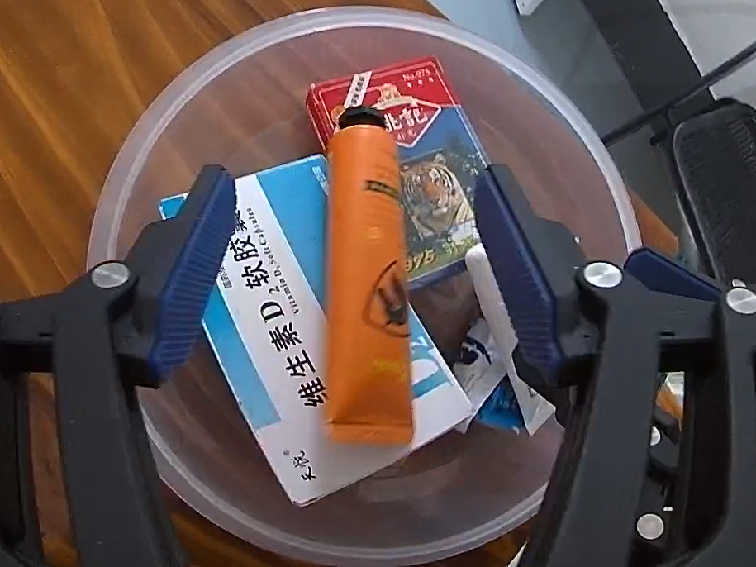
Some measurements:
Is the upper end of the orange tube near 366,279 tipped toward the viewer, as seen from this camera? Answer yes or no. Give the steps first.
Ends: upper 362,107; lower 369,447
Axis, lower to upper (right, down, forward): [-0.03, -0.96, 0.27]
Result: no
